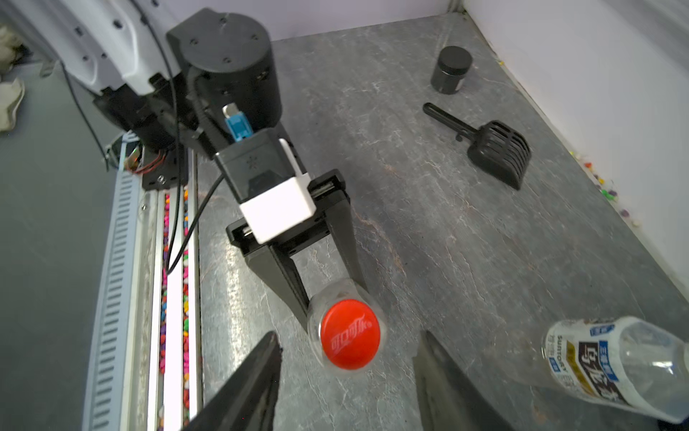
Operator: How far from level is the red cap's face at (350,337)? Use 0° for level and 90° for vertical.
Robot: 17°
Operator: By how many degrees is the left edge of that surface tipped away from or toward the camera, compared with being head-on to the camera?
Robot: Toward by 5°
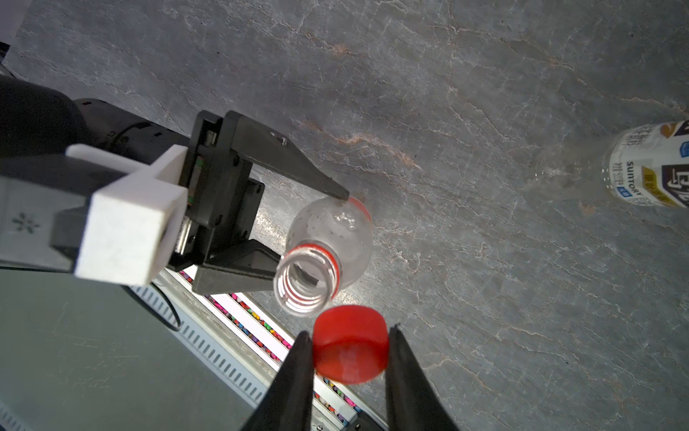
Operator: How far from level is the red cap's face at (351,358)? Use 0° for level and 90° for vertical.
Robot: 13°
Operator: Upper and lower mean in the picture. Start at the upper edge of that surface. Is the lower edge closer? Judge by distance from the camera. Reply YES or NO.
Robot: NO
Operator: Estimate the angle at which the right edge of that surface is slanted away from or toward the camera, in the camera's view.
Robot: Away by 1°
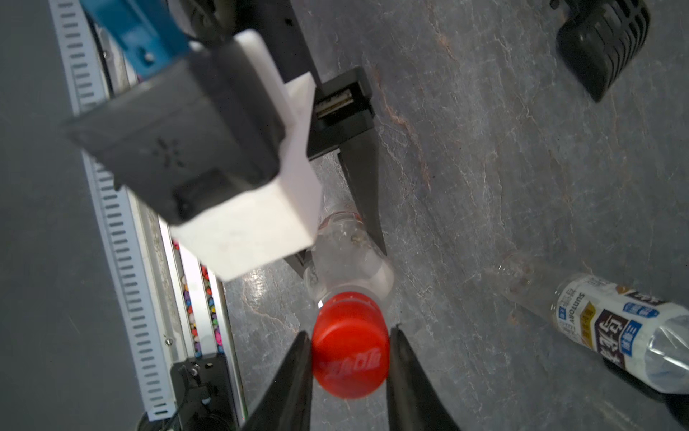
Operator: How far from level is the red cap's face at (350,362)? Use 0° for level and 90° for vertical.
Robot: 6°
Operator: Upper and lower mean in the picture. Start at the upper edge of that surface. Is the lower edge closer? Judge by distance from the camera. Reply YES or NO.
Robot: NO
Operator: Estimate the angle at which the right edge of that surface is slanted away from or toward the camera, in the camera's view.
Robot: 0°
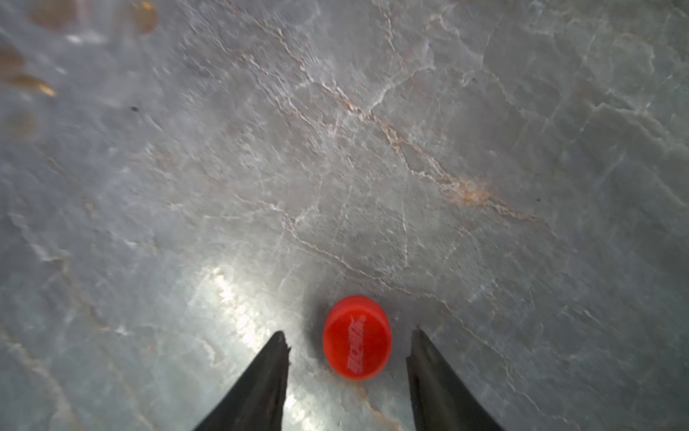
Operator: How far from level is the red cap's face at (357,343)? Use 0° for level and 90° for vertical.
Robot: 3°
